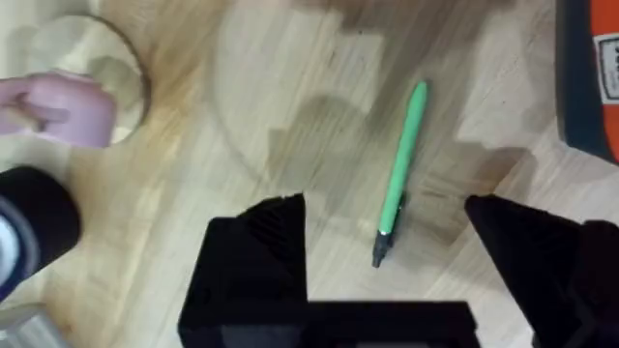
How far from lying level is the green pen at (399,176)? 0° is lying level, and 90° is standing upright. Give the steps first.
Ends: upper (422,82); lower (376,267)
Axis, lower to upper (right, down, forward): [0.15, -0.94, -0.32]
Up: [-0.19, 0.33, -0.92]
Result: 2 degrees
